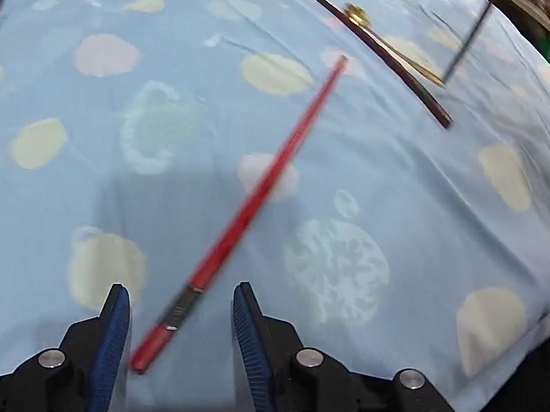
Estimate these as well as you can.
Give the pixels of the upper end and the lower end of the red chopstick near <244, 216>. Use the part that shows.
<344, 56> and <133, 370>
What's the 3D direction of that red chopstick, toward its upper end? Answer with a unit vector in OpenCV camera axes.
[0.43, -0.70, 0.57]
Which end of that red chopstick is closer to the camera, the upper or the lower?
The lower end.
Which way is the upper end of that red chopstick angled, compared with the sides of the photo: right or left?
Right.
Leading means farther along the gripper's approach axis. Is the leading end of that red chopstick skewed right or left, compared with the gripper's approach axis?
Right.
